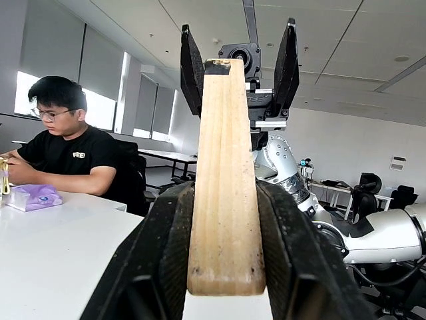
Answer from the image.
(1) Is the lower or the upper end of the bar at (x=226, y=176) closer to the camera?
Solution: the lower end
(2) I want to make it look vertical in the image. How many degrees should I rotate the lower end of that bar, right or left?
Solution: turn it left by 1 deg
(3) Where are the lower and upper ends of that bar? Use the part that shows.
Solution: (x=228, y=295) and (x=224, y=58)
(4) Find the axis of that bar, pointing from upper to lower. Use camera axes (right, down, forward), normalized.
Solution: (-0.03, 0.79, -0.61)
